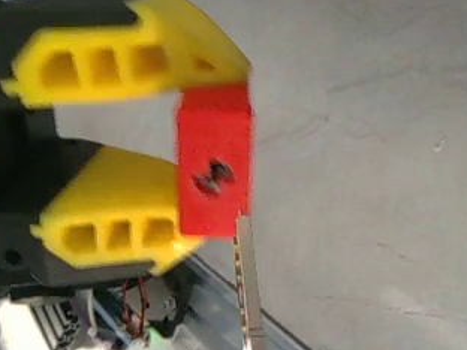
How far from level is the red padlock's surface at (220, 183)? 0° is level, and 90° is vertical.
53°.
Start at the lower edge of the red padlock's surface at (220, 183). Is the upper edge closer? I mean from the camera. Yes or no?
Yes.
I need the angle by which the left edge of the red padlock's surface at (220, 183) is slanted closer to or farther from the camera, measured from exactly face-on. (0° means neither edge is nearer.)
2° farther from the camera.
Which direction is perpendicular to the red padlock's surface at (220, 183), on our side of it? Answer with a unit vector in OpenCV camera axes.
(-0.02, 0.41, -0.91)
